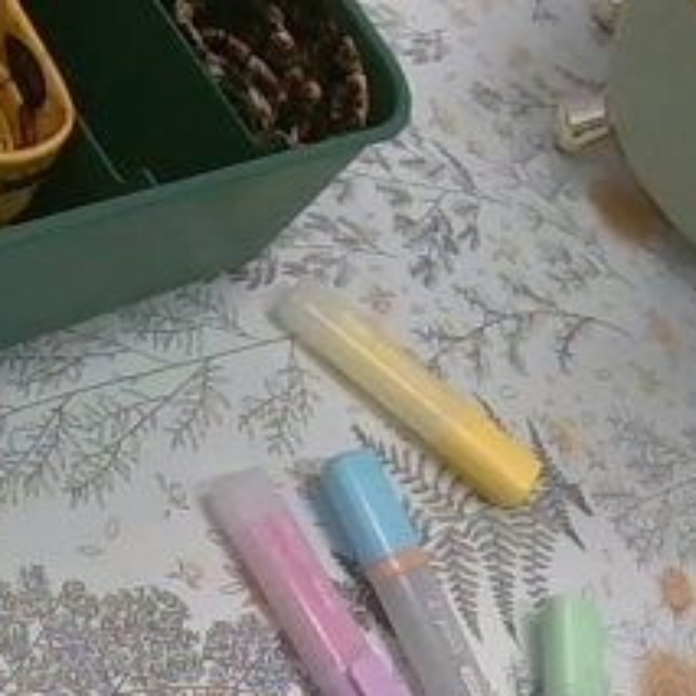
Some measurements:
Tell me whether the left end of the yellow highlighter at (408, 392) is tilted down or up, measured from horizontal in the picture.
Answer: up
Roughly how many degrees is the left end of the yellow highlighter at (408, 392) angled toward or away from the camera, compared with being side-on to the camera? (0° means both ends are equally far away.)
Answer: 7° toward the camera
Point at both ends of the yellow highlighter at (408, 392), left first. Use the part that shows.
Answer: (286, 291) and (530, 493)
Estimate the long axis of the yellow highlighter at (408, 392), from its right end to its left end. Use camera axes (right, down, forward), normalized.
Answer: x=-0.78, y=-0.62, z=-0.07
